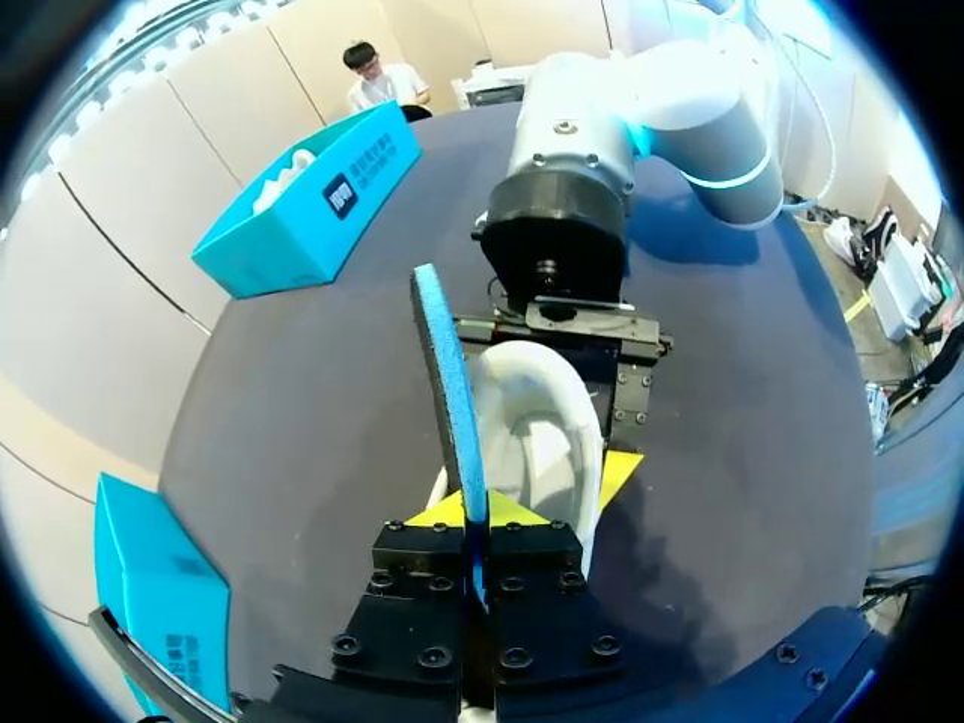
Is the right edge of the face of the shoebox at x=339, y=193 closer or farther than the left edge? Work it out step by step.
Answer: Normal (right, down, forward): (0.94, 0.07, -0.34)
Result: Farther
